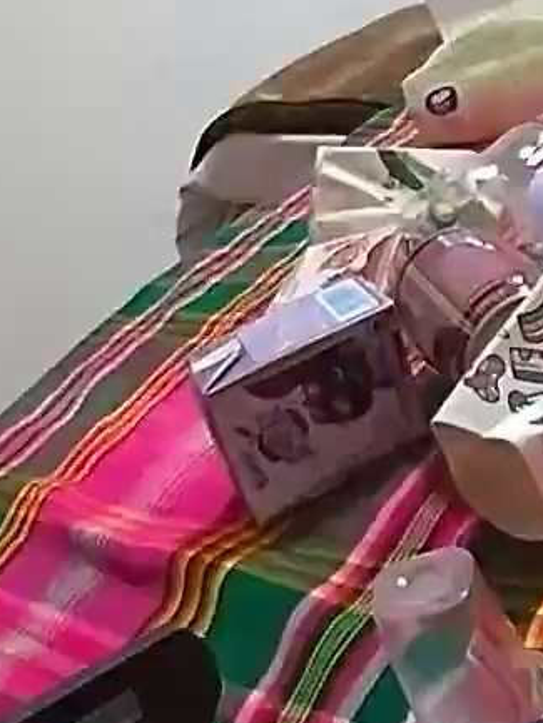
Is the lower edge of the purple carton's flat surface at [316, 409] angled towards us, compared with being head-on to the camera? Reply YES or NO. NO
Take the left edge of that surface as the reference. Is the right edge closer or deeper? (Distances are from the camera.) Deeper.
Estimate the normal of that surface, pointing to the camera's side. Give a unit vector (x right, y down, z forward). (0.24, 0.34, -0.91)
